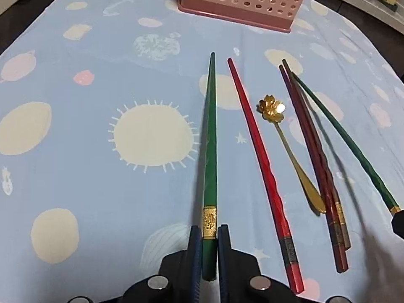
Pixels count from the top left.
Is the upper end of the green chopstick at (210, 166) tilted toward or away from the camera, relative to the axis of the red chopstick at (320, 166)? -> away from the camera
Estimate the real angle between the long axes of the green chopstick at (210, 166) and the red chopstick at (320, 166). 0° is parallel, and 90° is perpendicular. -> 10°
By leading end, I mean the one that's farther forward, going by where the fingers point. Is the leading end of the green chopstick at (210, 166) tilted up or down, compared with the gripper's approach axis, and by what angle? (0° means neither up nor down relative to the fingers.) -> up by 30°
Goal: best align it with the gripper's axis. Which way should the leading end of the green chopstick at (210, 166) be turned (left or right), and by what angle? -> turn it left by 1°
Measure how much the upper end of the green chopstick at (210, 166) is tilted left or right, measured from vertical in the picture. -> 0°
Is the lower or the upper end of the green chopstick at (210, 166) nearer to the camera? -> the lower end
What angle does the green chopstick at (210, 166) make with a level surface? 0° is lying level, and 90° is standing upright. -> 10°
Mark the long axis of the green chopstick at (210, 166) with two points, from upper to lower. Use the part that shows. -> (211, 52) and (209, 280)
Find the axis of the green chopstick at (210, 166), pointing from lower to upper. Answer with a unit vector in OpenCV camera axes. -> x=0.03, y=-0.68, z=0.73
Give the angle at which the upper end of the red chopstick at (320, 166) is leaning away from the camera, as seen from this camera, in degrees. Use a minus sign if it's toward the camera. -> 36
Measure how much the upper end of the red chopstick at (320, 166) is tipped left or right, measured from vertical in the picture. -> left by 16°
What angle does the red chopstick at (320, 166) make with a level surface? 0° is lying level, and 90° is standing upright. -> 1°
